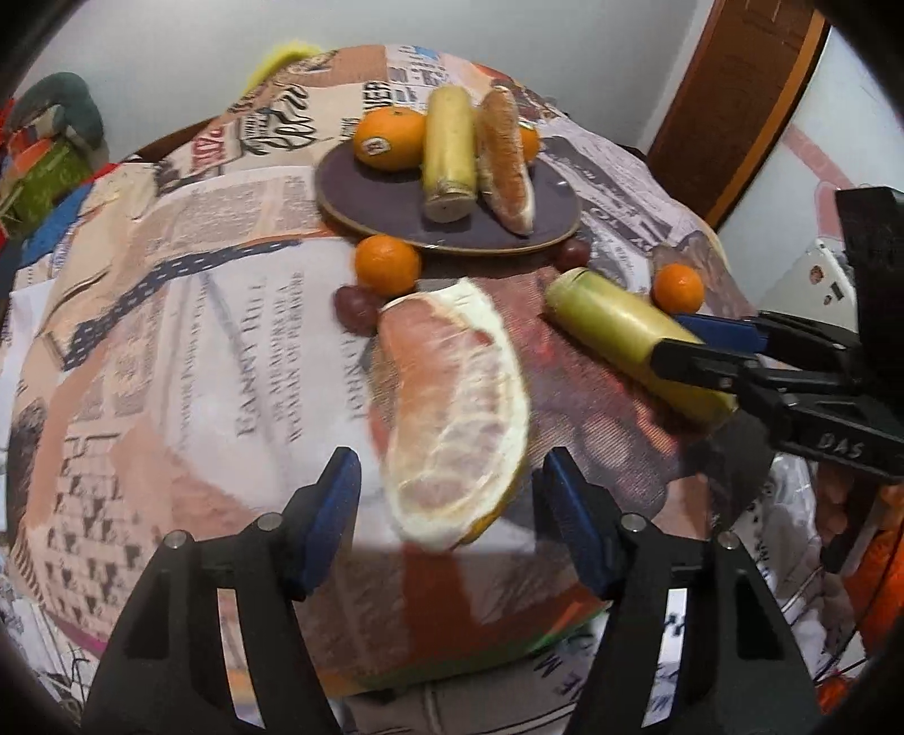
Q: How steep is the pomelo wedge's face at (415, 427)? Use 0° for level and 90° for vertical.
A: 22 deg
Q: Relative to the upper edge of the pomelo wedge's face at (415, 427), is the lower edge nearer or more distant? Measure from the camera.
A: nearer
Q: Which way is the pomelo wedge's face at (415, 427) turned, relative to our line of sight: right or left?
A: left
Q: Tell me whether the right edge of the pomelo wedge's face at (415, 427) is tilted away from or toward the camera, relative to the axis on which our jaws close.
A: toward the camera
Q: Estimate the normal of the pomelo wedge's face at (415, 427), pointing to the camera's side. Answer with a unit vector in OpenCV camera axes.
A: x=-0.20, y=-0.57, z=-0.80
